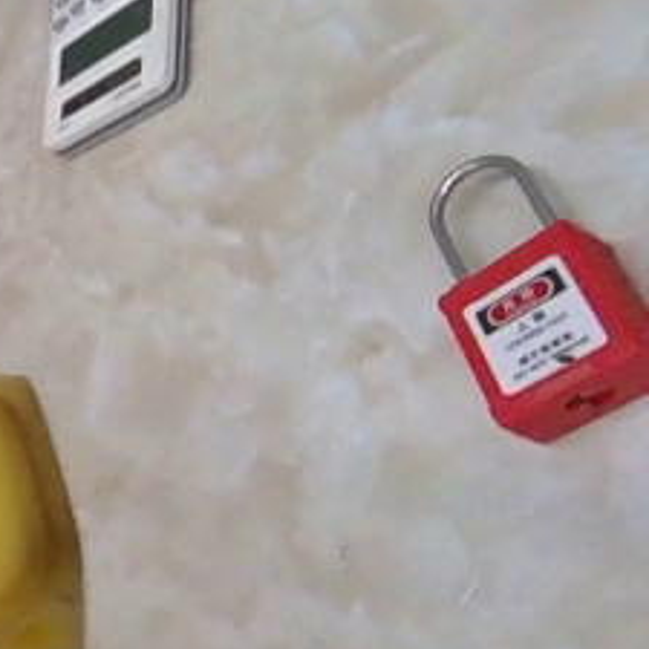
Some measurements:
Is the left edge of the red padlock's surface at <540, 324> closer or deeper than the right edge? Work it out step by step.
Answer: Normal (right, down, forward): [-0.61, -0.31, -0.73]
Result: deeper
